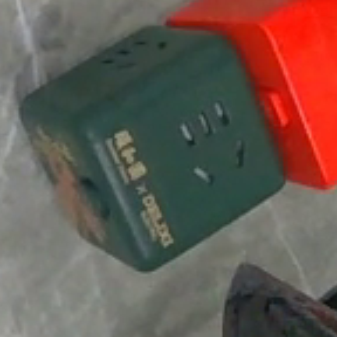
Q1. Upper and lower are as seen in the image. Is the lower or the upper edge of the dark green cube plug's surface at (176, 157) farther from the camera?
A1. lower

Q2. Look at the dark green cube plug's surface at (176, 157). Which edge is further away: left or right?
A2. right

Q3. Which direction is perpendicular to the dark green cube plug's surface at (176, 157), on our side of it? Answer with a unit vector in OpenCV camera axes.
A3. [0.47, 0.17, -0.87]

